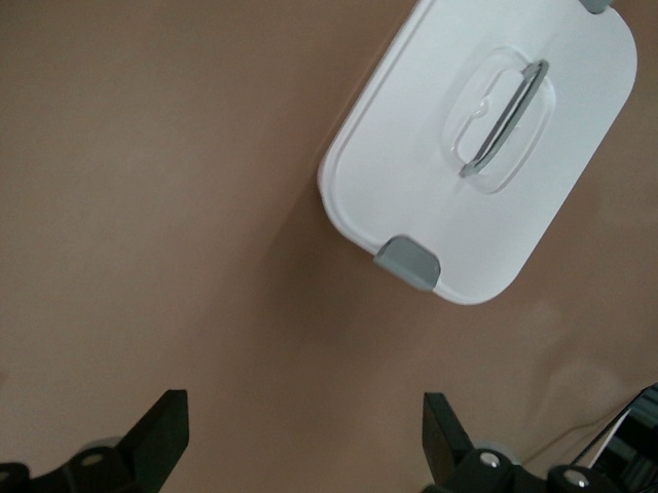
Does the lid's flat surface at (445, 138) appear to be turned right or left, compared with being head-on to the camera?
right
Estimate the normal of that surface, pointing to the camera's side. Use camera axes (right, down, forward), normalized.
(0.26, 0.18, -0.95)
